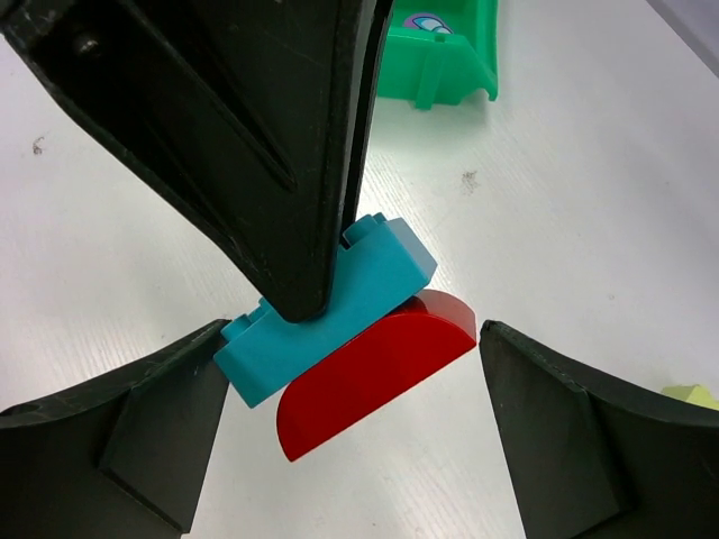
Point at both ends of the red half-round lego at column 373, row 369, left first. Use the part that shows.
column 275, row 439 and column 465, row 302
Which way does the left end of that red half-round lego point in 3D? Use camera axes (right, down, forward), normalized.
x=-0.76, y=0.61, z=0.23
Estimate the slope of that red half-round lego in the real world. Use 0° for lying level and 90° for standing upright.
25 degrees.
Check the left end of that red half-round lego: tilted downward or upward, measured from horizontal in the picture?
Downward.
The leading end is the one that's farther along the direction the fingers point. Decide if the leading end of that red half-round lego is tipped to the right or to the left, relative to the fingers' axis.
To the right.
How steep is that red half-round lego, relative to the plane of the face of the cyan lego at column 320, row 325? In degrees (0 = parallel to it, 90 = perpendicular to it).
2 degrees.
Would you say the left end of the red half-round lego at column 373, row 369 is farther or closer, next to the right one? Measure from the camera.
Farther.
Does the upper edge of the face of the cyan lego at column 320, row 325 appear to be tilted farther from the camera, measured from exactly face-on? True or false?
False.
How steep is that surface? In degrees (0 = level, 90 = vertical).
25 degrees.
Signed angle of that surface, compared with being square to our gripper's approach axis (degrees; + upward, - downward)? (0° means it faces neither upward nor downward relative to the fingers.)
44
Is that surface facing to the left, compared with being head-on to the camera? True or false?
True.
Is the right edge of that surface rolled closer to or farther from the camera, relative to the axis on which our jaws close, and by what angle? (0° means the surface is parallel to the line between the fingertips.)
9 degrees closer to the camera.
